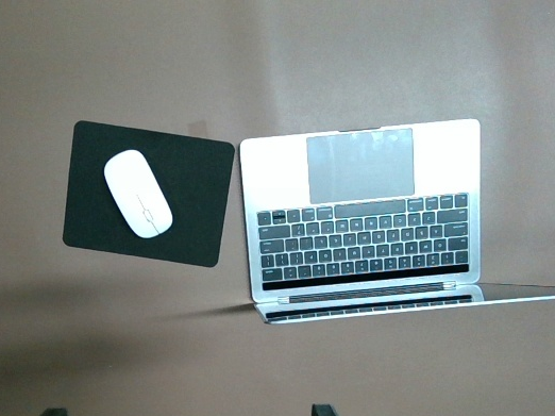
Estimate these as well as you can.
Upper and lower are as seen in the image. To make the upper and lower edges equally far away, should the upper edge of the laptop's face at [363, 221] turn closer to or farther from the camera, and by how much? Turn it 3° farther from the camera
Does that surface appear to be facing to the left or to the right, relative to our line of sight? Right
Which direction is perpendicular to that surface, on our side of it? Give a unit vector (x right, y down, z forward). [0.14, 0.01, -0.99]
